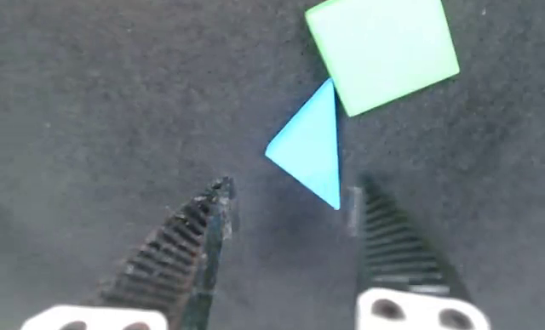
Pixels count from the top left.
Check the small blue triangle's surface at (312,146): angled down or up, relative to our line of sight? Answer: down
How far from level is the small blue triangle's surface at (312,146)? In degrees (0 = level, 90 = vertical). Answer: 6°
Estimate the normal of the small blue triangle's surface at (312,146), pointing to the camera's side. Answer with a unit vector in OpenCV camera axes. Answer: x=-0.02, y=0.44, z=-0.90
